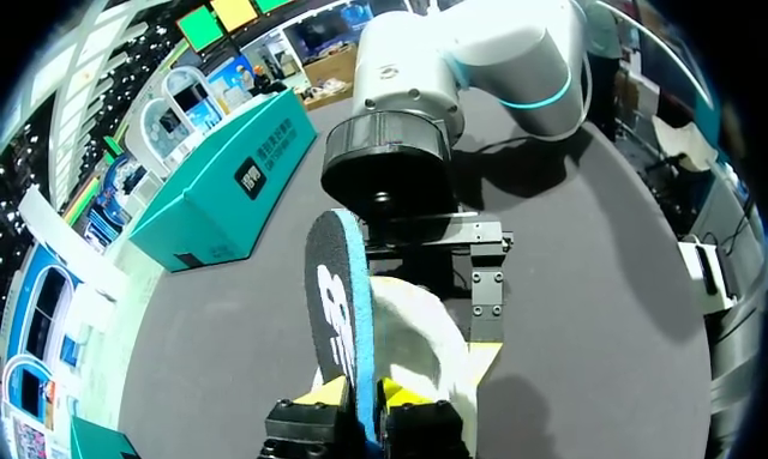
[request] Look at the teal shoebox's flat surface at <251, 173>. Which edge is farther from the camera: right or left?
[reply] the right edge
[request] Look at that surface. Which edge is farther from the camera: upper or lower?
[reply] the upper edge
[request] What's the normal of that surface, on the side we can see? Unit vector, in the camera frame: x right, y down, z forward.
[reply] [0.95, -0.09, -0.30]
